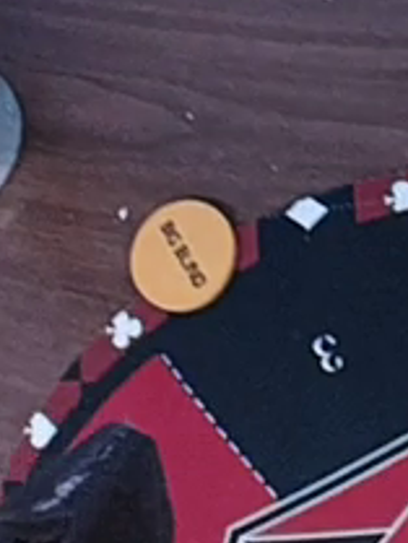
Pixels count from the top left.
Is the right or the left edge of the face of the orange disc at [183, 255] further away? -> the left edge
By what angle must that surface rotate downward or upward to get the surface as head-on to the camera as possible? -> turn it downward by 20°
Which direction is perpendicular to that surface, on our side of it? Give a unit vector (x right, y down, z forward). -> (-0.39, -0.29, -0.87)
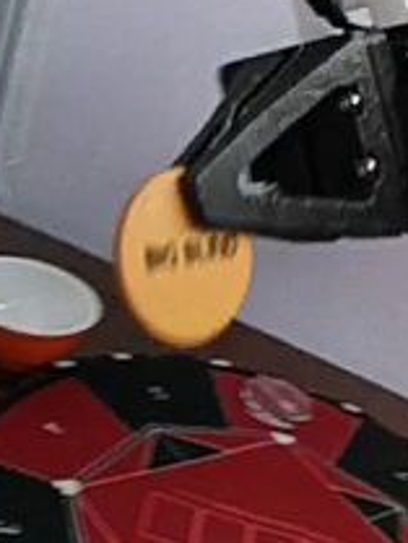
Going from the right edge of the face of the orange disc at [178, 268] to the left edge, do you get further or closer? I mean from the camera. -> closer
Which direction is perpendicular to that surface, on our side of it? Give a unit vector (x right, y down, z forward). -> (0.62, 0.11, -0.78)
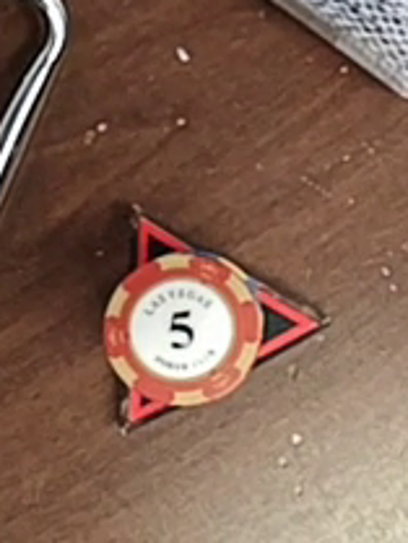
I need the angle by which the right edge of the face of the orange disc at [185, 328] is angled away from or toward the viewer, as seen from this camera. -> away from the viewer by 3°
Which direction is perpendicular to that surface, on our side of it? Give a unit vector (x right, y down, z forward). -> (0.07, -0.02, -1.00)
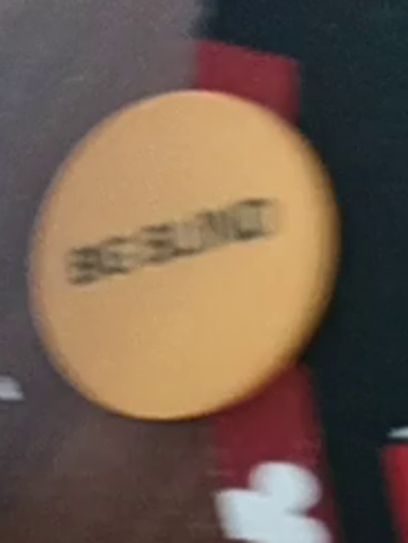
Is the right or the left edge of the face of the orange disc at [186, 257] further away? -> the left edge
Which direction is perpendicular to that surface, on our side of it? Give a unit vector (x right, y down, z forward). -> (-0.44, -0.14, -0.89)
